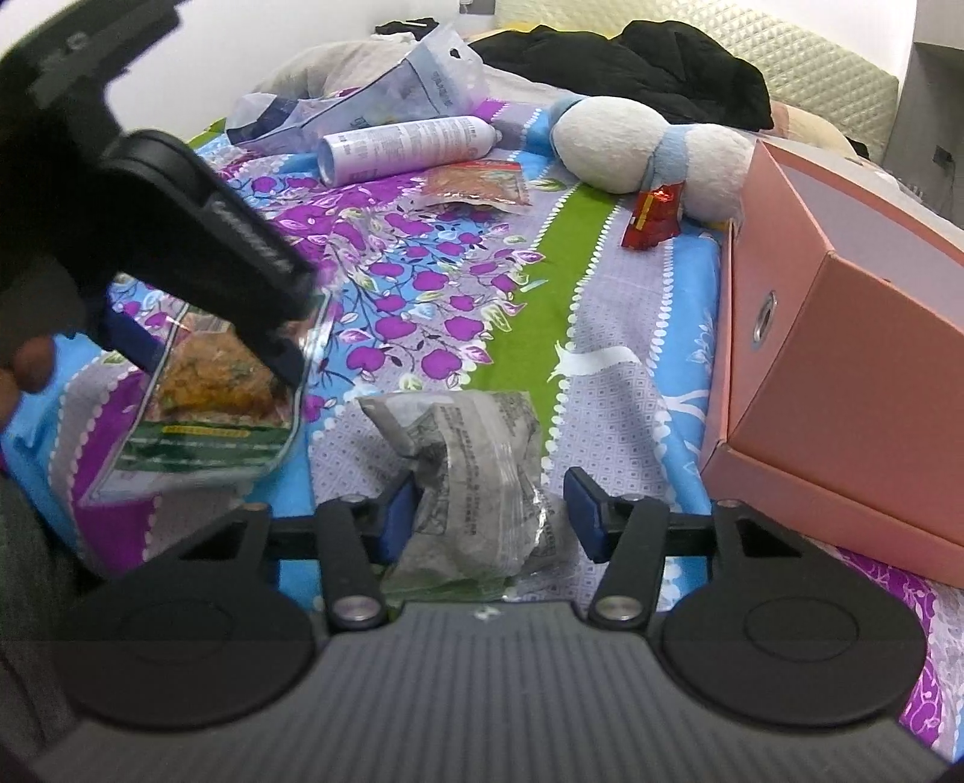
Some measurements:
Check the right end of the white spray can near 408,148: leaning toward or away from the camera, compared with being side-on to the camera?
away
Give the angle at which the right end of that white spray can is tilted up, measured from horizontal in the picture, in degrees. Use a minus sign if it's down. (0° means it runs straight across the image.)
10
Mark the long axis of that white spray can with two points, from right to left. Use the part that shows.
499,135 and 318,167
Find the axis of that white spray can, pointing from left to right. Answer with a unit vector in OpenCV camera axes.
[0.78, -0.42, 0.47]
